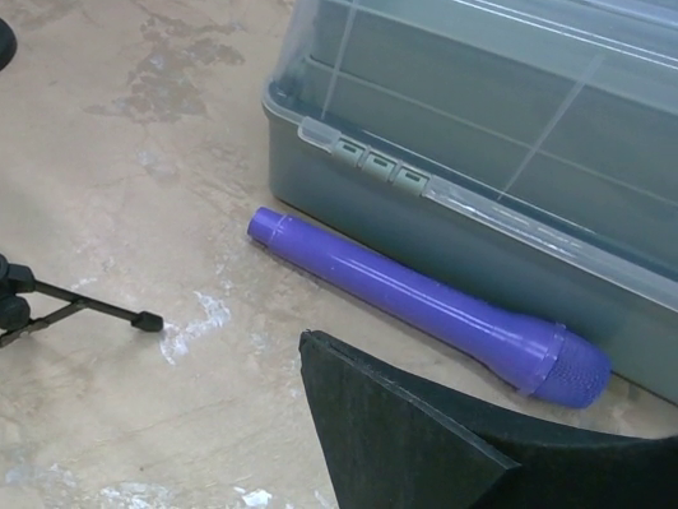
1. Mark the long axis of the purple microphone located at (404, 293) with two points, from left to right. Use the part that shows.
(251, 220) and (603, 389)
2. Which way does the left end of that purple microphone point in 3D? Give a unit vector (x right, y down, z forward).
[-0.89, -0.43, 0.16]
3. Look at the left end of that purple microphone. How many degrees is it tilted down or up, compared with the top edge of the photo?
Up by 26 degrees
